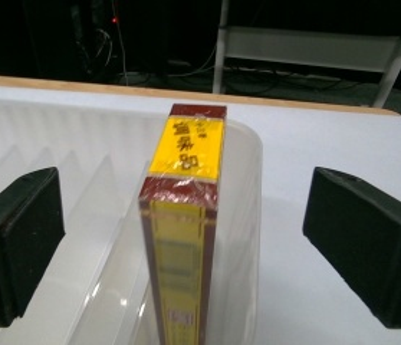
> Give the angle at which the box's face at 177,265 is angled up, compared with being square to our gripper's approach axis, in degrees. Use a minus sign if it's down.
-22
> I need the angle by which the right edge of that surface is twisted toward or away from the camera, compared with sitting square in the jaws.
toward the camera by 12 deg
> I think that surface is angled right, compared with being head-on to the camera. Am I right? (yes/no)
no
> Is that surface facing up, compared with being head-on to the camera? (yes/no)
no
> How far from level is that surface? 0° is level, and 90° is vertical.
88 deg
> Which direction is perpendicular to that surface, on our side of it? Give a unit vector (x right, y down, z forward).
(-0.10, 0.62, -0.78)
